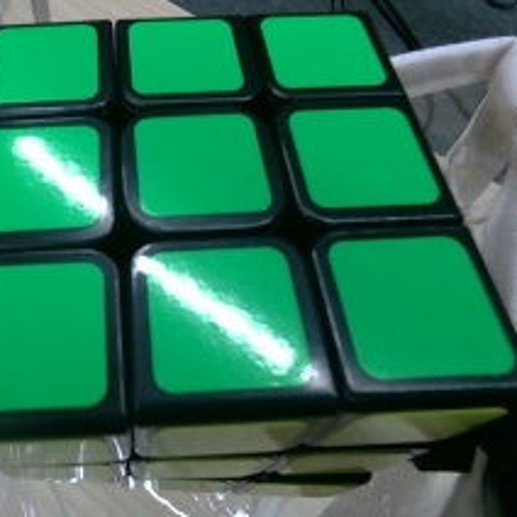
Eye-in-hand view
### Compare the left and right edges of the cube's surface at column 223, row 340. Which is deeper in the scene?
Right

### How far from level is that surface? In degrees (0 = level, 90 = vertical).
4 deg

